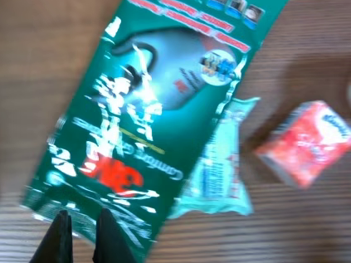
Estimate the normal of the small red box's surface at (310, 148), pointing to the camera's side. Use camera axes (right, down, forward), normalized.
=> x=0.03, y=0.14, z=-0.99
